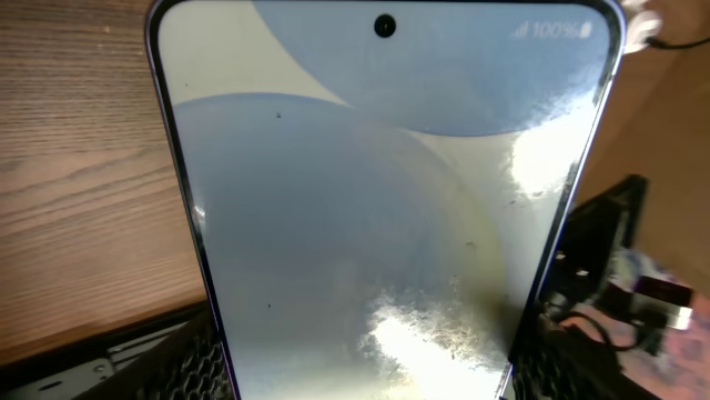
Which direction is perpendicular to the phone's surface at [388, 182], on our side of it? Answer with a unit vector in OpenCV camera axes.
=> x=-0.03, y=0.44, z=-0.90
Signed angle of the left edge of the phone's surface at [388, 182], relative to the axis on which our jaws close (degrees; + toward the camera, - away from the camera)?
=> -1
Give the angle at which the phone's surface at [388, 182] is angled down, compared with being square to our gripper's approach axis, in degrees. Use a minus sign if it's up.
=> 0
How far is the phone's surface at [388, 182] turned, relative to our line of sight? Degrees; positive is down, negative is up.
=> 24
